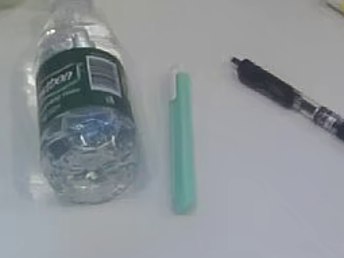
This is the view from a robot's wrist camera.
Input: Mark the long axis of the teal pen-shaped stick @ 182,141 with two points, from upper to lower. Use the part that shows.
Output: 180,67 and 184,214
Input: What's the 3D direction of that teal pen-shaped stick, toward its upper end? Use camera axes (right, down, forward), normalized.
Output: (-0.02, -0.76, 0.65)
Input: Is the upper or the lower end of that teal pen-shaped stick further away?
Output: Upper.
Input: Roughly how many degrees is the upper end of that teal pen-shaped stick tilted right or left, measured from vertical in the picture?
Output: Left by 2°.
